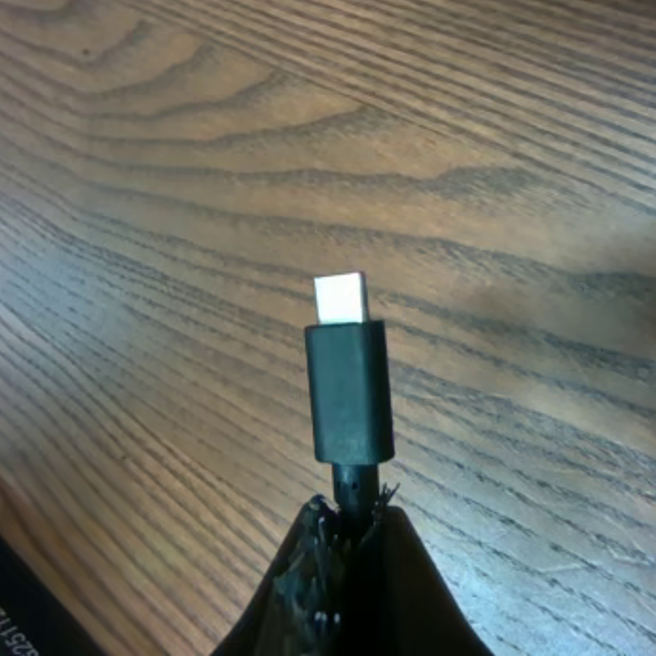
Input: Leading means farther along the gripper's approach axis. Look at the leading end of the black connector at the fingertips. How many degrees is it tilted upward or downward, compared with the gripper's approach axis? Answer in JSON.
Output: {"direction": "up", "degrees": 63}
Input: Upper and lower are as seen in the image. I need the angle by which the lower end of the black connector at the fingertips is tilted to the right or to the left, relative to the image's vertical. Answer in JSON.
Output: {"direction": "right", "degrees": 5}
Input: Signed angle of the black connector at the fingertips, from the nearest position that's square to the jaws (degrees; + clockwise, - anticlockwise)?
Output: -6
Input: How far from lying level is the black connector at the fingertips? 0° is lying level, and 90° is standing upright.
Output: 0°.
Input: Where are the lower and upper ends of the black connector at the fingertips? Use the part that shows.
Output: (362, 531) and (341, 274)
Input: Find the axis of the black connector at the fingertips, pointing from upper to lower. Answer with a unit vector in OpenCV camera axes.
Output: x=0.08, y=1.00, z=-0.02
